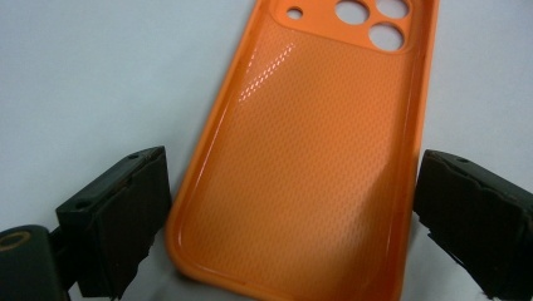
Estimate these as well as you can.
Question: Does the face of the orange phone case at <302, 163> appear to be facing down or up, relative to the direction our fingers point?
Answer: up

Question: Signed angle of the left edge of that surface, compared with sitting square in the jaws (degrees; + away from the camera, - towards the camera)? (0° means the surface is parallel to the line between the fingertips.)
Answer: -2

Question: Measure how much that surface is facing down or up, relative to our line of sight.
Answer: up by 16°

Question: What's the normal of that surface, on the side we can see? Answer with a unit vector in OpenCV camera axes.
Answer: [0.03, -0.32, -0.95]

